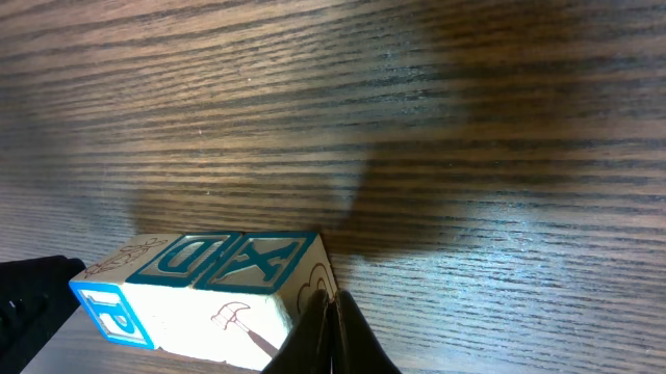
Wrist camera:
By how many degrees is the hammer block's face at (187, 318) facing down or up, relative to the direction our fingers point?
2° down.
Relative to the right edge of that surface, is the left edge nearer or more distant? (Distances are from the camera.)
More distant.
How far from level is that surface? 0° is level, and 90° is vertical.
1°.
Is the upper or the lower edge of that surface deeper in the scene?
Lower.
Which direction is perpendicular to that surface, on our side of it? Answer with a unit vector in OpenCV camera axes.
[-0.33, 0.42, -0.85]
